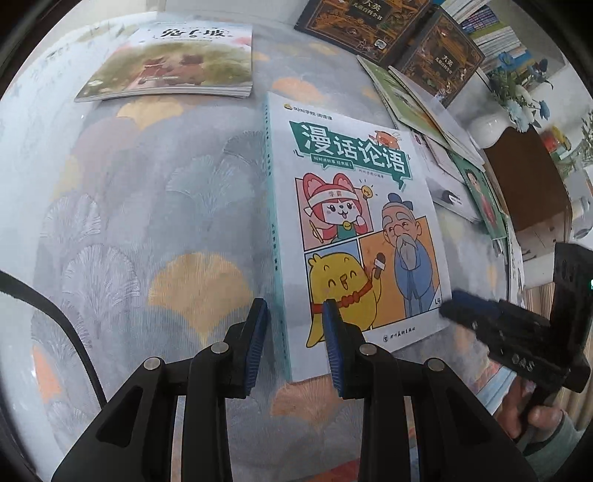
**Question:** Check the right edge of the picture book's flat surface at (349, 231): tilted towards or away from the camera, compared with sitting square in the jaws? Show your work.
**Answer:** Normal (right, down, forward): x=0.33, y=-0.30, z=-0.90
Line between the fingertips: x=1.00, y=0.01, z=0.02
Result: away

